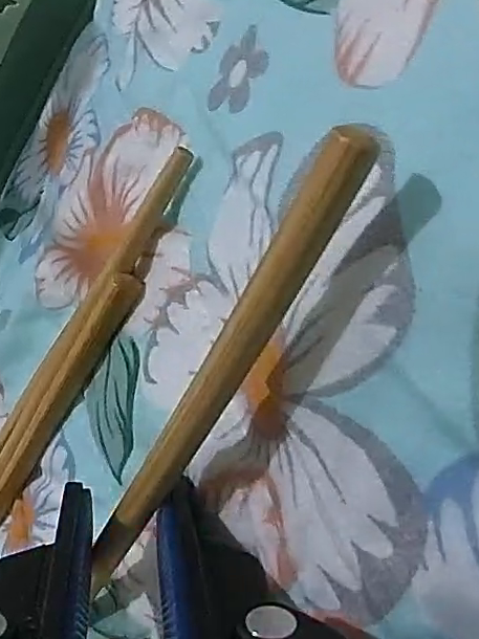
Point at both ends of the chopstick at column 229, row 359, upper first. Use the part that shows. column 364, row 129 and column 84, row 584
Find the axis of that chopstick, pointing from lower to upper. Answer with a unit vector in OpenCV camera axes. [0.47, -0.79, -0.39]
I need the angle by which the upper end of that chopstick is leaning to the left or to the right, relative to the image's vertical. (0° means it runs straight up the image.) right by 32 deg
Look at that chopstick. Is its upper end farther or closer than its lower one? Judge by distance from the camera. closer
